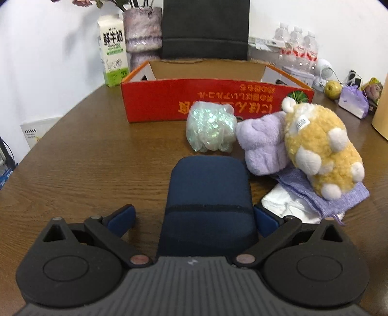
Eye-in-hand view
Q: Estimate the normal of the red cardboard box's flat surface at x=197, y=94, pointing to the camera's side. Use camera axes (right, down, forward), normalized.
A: (0.05, 0.67, -0.74)
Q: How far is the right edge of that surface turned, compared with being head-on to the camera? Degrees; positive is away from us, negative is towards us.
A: 4
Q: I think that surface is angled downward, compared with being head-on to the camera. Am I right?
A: Yes.
